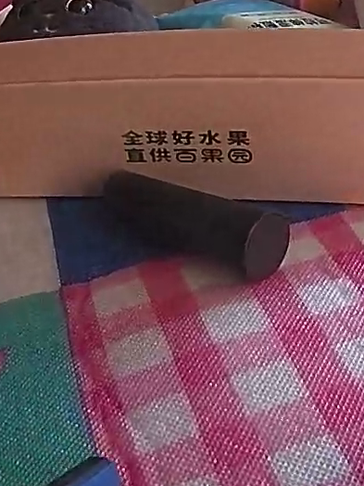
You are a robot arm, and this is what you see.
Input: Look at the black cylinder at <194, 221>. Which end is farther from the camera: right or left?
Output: left
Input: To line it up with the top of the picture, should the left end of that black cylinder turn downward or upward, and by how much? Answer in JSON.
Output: {"turn": "down", "degrees": 20}
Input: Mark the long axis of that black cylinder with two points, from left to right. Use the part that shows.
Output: <103, 188> and <284, 254>
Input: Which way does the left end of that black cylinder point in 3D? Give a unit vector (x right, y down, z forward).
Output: (-0.68, -0.27, 0.69)
